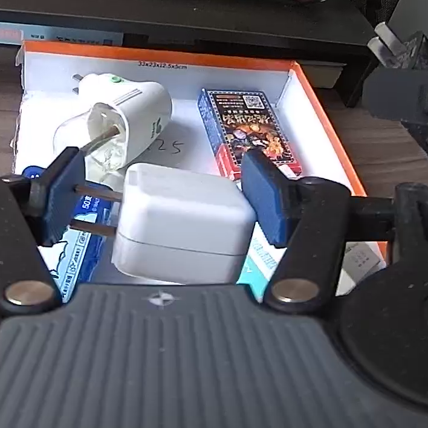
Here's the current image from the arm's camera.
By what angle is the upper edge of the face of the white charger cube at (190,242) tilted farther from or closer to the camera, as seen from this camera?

28° closer to the camera

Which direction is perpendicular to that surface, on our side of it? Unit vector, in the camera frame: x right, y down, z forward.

[0.04, 0.42, -0.91]

